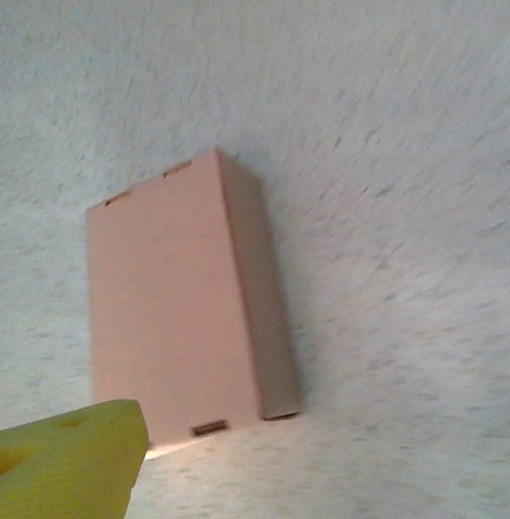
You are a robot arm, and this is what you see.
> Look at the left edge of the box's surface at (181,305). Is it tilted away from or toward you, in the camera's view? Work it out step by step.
Normal (right, down, forward): (-0.52, -0.22, -0.82)
Result: Away
